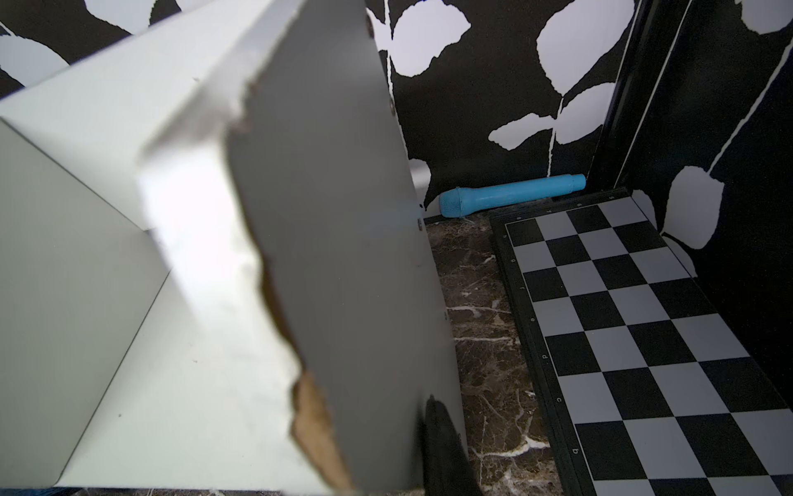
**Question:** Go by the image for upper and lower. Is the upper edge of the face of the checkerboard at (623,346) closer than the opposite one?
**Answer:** no

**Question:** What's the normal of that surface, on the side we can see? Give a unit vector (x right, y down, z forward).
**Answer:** x=-0.28, y=-0.59, z=-0.76

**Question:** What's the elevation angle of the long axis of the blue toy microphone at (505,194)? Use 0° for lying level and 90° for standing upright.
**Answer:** 9°

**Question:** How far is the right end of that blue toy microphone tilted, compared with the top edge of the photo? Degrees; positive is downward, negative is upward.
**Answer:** -10

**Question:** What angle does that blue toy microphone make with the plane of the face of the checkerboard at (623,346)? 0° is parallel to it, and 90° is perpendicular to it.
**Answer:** 9°

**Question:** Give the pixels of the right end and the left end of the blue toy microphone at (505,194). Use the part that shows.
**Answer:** (585,180) and (439,206)

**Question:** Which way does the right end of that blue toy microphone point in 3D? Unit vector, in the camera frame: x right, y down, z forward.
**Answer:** x=0.99, y=-0.16, z=-0.03

